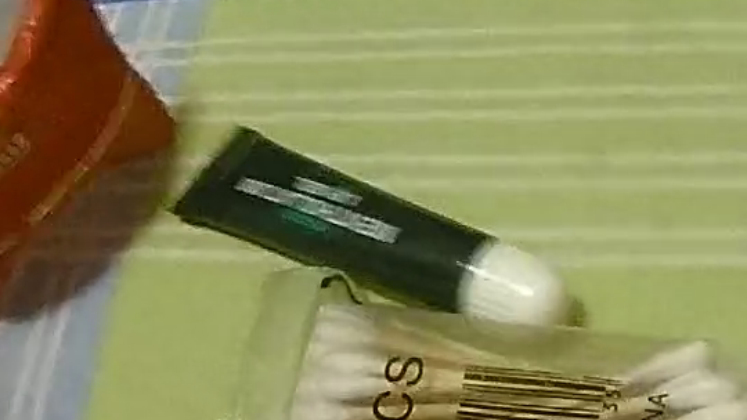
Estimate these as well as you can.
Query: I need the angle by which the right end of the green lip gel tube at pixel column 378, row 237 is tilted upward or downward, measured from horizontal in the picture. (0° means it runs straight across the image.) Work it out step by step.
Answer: Ends: right column 567, row 307; left column 189, row 166
Result: 21 degrees down
